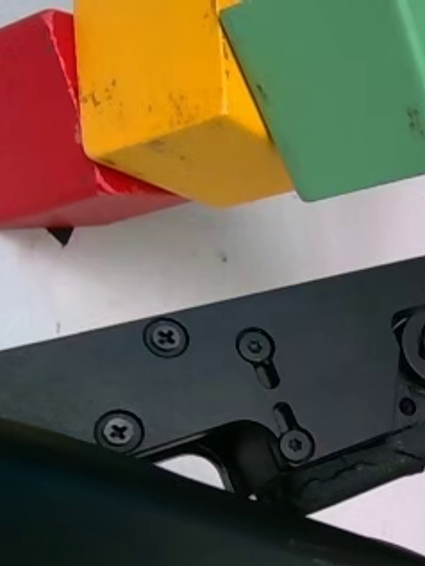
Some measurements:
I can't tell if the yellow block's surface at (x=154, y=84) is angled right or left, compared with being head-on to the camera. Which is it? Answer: left
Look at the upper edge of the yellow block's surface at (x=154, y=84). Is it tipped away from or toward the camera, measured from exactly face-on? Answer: away from the camera
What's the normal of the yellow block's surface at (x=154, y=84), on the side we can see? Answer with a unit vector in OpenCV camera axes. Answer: [-0.67, -0.09, -0.74]
